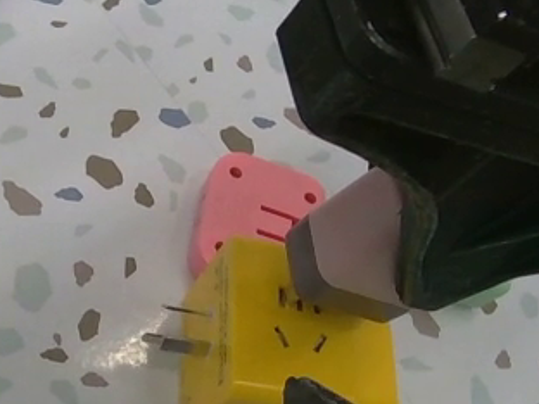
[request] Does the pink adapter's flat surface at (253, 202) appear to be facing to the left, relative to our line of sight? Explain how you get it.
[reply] Normal (right, down, forward): (0.38, -0.51, -0.77)
Result: No
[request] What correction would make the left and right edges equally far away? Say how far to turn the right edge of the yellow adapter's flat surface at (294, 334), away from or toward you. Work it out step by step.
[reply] Normal (right, down, forward): (0.37, -0.50, -0.79)
Result: Turn it toward me by 26°
